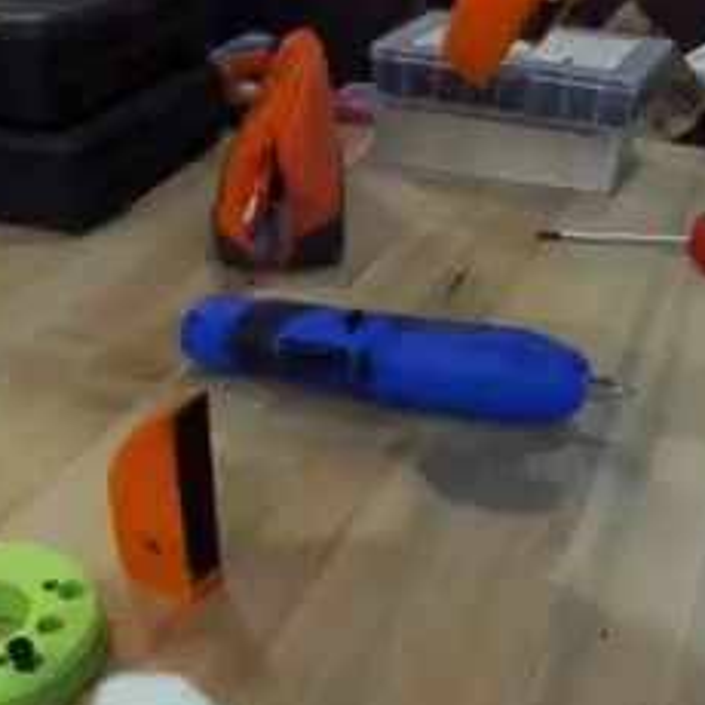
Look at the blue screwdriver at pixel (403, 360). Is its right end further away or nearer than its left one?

nearer

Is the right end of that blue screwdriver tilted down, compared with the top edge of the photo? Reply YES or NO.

YES

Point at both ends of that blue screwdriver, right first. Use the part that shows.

(622, 399) and (183, 320)

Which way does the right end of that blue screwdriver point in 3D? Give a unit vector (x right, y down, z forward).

[0.94, 0.16, -0.30]

